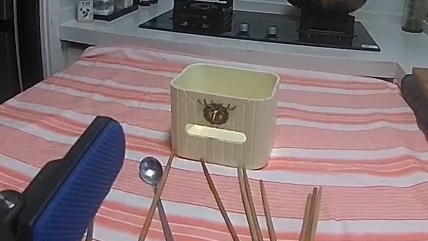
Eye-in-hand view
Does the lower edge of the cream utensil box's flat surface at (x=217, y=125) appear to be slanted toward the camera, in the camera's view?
no
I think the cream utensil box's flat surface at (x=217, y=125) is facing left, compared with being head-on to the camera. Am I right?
yes
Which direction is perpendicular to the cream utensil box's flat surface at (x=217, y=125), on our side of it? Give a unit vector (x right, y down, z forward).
x=-0.28, y=0.43, z=-0.86
